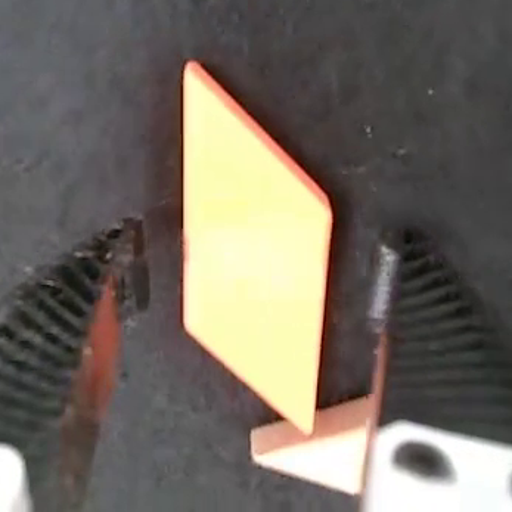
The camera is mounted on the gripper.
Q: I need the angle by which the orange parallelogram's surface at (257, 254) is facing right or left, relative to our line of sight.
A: Left by 6°.
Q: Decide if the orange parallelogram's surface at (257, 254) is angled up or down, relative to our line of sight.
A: Down.
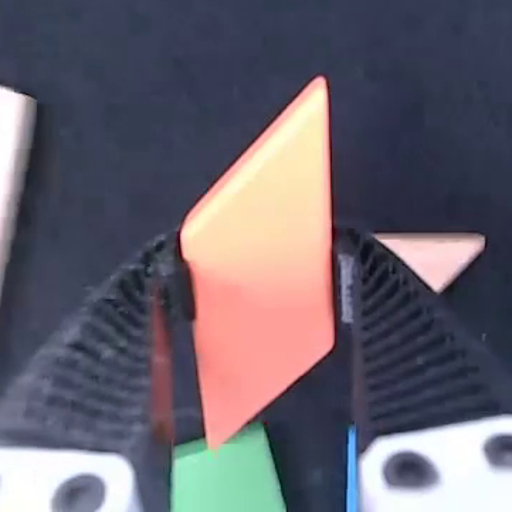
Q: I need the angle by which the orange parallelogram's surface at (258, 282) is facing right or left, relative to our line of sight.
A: Left by 6°.
